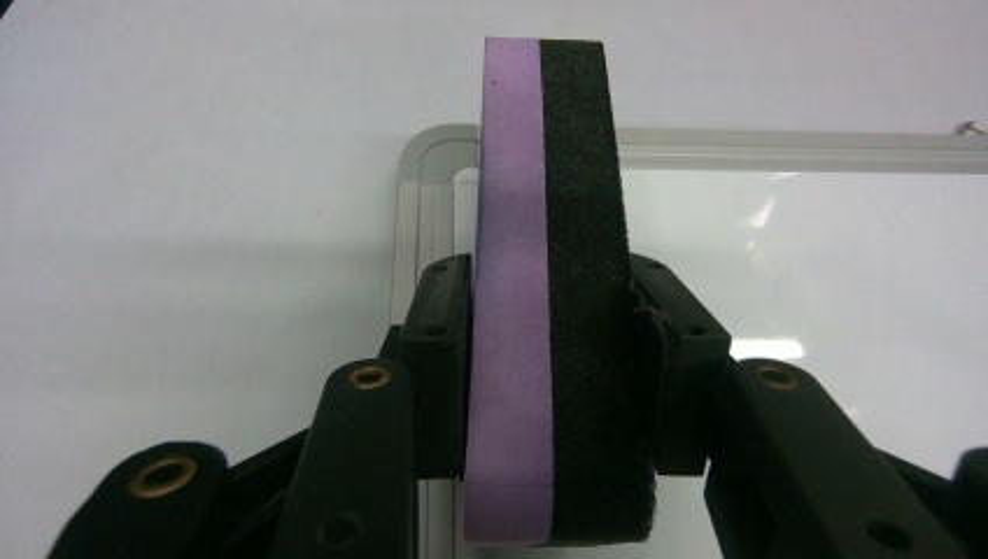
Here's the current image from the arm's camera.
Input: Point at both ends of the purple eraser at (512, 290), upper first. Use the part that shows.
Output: (514, 40) and (511, 544)
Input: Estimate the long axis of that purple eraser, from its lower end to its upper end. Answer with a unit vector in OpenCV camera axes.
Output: x=0.02, y=-0.95, z=0.32
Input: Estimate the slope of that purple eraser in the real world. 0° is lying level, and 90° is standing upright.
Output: 9 degrees
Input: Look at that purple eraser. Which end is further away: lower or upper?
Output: the upper end
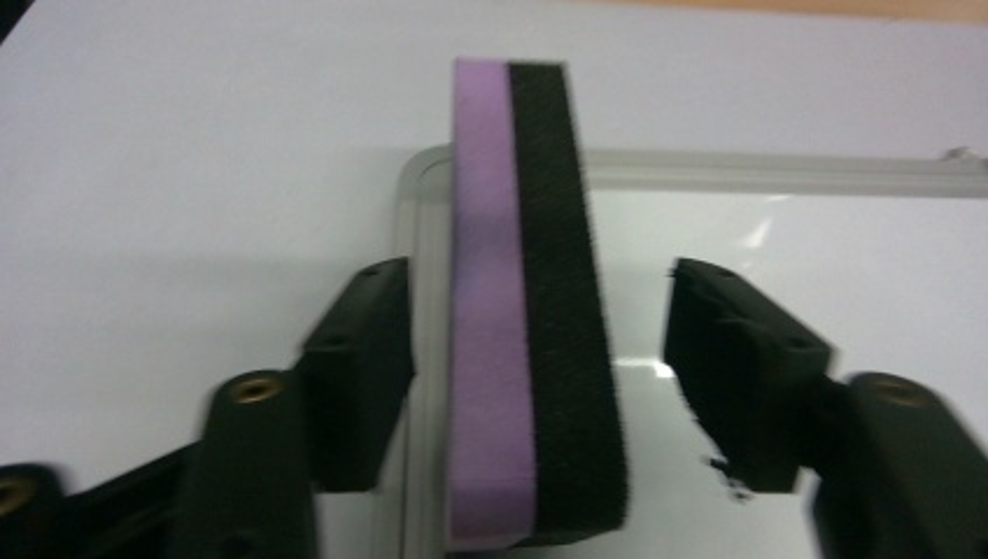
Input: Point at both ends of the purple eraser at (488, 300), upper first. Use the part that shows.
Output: (480, 61) and (496, 549)
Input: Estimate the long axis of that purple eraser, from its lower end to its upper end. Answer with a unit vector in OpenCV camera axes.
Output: x=-0.04, y=-0.86, z=0.51
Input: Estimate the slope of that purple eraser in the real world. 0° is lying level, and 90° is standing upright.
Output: 0 degrees
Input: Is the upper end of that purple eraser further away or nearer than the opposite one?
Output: further away
